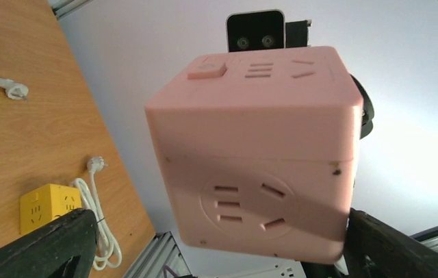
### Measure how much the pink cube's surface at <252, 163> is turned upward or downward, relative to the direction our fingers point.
Down by 3 degrees.

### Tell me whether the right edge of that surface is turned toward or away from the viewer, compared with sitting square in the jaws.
Toward.

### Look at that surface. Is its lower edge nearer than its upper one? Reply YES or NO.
NO

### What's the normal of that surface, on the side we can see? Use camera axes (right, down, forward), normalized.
(-0.21, 0.51, -0.84)

